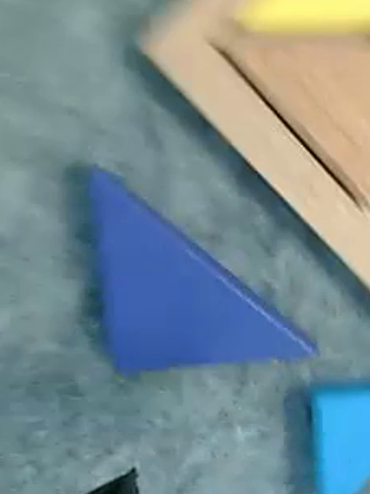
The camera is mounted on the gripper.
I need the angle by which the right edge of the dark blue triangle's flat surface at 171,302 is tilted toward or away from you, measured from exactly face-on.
toward me by 3°
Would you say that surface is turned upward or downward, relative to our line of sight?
downward
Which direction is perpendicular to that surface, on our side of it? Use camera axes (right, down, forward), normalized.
[-0.04, 0.24, -0.97]
